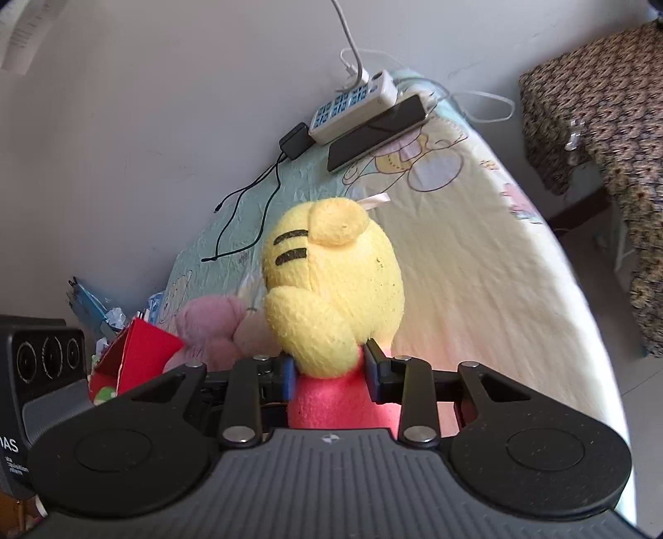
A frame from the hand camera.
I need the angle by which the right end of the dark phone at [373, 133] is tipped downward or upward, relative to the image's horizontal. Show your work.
Ends: right [424, 106]; left [323, 163]
Result: Up by 29°
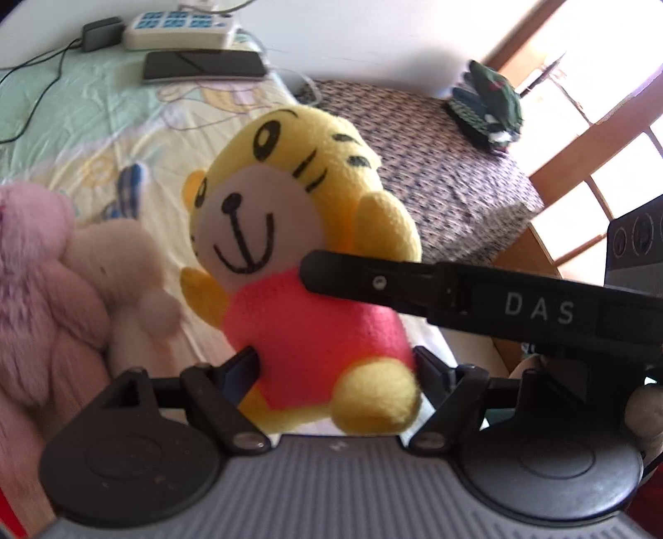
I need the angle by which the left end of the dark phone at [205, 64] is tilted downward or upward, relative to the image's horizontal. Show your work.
Ends: left [143, 66]; right [267, 68]
Result: Up by 1°
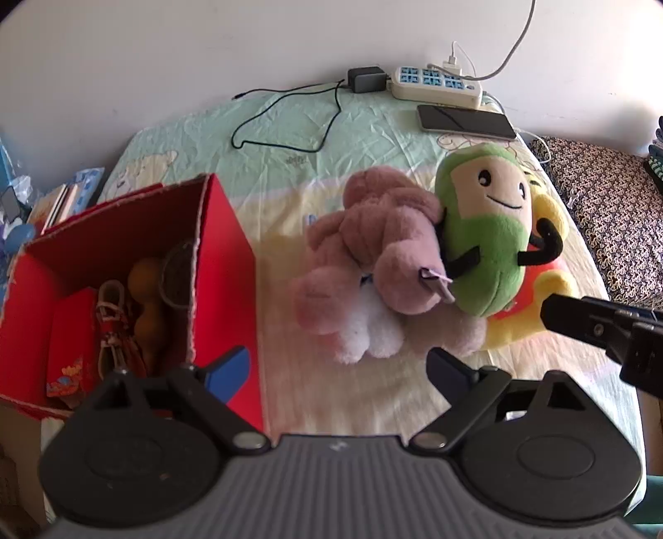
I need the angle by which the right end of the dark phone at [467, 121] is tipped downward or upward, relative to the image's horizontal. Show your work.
Ends: right [516, 130]; left [417, 115]
Result: Down by 8°
